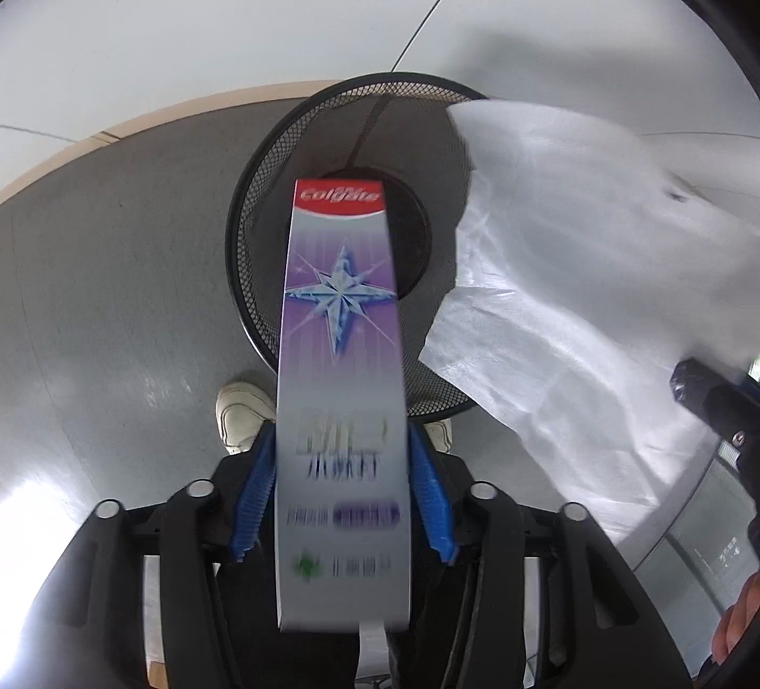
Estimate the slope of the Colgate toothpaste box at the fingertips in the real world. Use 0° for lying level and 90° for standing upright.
44 degrees.

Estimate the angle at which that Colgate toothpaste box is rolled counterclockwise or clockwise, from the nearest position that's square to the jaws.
1 degree CCW.

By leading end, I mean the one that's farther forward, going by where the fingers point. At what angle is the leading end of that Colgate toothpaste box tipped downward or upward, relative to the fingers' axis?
52 degrees up.

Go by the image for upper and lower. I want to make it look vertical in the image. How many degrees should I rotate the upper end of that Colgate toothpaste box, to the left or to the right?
Turn it 1 degree right.

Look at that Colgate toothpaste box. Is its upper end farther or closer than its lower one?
Farther.

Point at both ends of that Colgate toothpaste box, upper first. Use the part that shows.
337,178 and 343,631

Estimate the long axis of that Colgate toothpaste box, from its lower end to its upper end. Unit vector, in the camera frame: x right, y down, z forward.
[-0.06, -0.92, 0.39]

